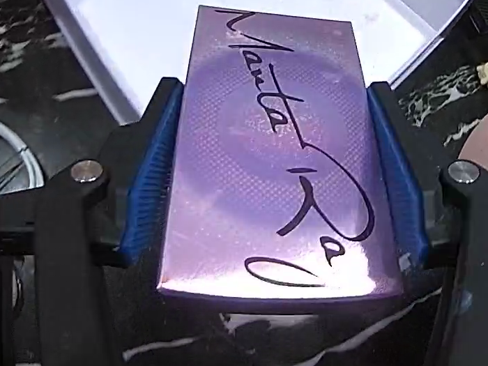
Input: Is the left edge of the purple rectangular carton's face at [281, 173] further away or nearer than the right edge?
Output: nearer
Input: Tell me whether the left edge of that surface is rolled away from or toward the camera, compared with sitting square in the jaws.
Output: toward
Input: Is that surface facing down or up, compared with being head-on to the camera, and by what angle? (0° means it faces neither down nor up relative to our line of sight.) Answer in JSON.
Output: {"direction": "up", "degrees": 29}
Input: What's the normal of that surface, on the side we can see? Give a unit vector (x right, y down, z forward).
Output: (0.13, -0.45, -0.89)
